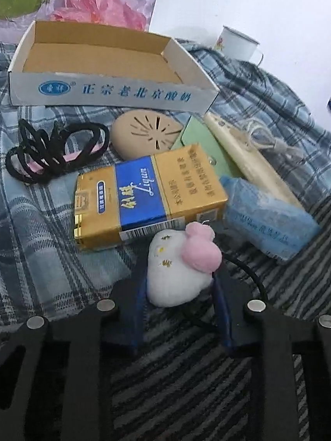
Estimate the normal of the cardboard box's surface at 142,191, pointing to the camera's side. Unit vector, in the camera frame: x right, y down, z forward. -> x=-0.10, y=-0.53, z=-0.84
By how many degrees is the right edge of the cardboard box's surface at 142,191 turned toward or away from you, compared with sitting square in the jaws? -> 4 deg toward me
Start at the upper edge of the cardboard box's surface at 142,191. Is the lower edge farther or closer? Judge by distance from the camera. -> Closer
